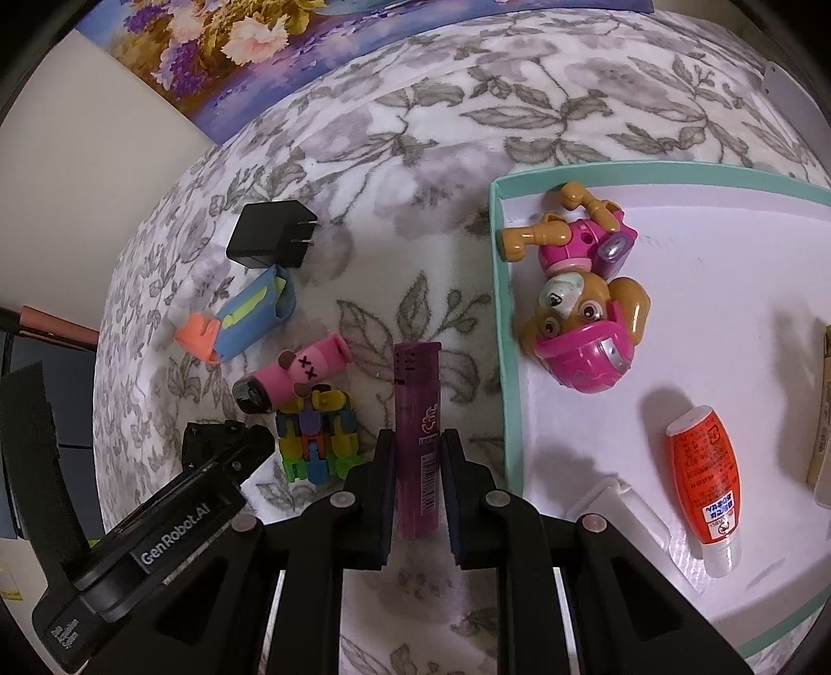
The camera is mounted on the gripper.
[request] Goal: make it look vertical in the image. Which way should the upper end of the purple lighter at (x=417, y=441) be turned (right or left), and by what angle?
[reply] Turn it 2° right
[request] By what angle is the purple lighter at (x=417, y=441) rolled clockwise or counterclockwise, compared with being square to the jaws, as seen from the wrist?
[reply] 2° counterclockwise
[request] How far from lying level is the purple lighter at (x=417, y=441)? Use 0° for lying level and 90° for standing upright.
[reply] 13°
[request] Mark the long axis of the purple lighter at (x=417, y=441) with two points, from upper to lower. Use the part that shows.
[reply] (x=414, y=342) and (x=420, y=539)
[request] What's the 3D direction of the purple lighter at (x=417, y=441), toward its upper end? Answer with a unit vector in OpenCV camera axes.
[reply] [-0.03, -1.00, 0.00]
